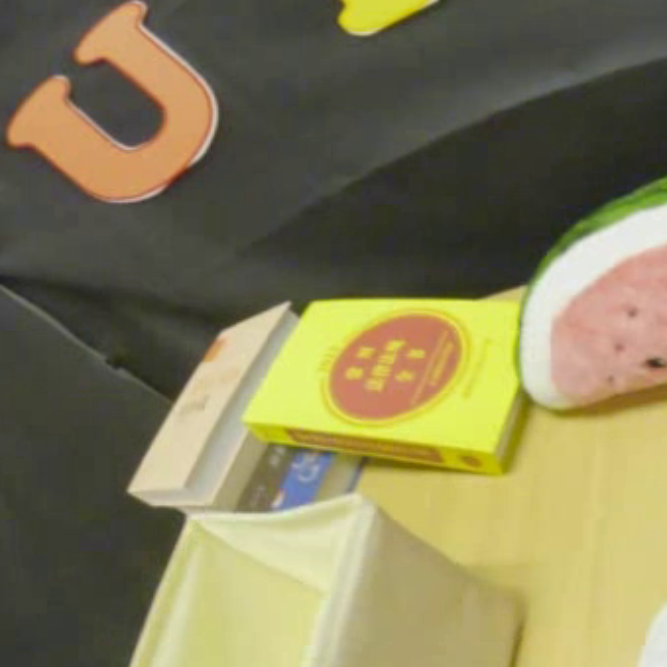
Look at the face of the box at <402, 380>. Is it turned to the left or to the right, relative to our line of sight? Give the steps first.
Normal (right, down, forward): [-0.45, -0.64, -0.62]
Result: left
